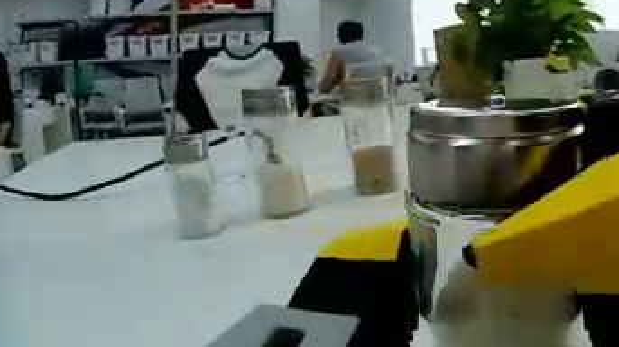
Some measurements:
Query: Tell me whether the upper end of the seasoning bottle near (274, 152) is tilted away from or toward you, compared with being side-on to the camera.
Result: Toward me.
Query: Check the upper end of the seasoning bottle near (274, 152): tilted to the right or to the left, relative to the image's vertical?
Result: To the left.
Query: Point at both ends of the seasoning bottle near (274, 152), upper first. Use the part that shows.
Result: (267, 87) and (286, 216)
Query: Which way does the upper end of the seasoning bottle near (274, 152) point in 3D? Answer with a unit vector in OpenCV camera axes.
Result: x=-0.13, y=-0.96, z=-0.25
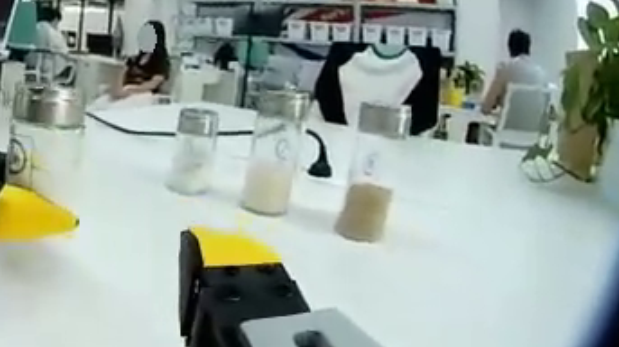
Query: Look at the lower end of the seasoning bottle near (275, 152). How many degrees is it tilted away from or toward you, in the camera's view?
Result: 12° away from me.
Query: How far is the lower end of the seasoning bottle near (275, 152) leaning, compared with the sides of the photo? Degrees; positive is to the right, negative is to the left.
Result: -10
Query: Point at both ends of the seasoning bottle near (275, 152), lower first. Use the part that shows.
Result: (261, 214) and (284, 89)
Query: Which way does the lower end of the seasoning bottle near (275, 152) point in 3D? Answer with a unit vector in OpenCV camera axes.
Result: x=-0.19, y=0.95, z=0.23
